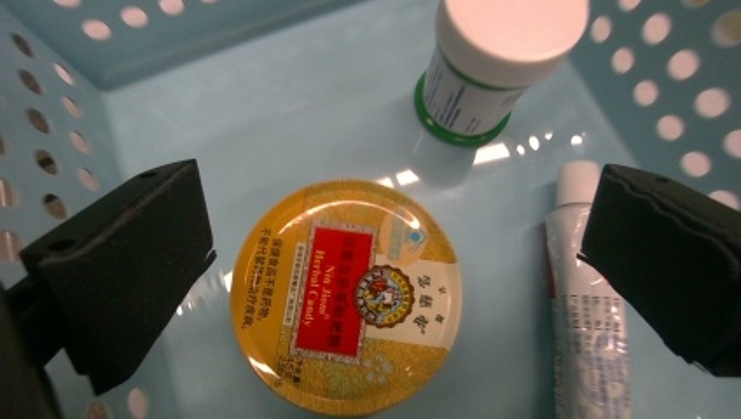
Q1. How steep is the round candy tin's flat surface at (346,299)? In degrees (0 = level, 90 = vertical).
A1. 2 deg

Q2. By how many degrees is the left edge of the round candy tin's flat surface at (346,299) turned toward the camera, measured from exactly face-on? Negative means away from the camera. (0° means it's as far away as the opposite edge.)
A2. -3

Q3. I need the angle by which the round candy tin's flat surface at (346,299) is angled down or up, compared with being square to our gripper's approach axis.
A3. 31 deg up

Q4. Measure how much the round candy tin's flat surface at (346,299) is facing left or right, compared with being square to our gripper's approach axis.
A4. 0 deg

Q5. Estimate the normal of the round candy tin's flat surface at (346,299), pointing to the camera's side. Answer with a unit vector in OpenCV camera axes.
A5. [0.01, -0.24, -0.97]

